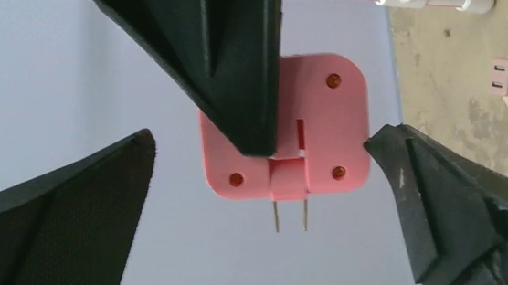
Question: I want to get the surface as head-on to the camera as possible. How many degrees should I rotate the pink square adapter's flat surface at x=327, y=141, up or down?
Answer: Turn it up by 17 degrees

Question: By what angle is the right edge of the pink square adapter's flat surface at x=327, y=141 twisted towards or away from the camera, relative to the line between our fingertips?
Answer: Away by 1 degree

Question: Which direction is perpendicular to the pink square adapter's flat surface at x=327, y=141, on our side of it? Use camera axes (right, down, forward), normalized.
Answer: [-0.08, 0.30, -0.95]

